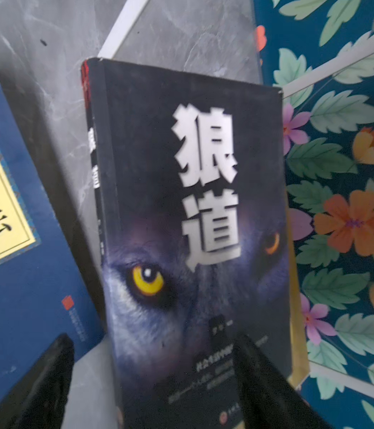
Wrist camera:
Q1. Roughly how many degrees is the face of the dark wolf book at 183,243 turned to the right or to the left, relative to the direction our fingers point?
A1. to the right by 33 degrees

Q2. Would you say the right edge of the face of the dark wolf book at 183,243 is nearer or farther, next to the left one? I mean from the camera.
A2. farther

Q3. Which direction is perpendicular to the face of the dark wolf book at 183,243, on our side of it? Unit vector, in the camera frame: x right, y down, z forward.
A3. x=0.63, y=0.01, z=-0.77

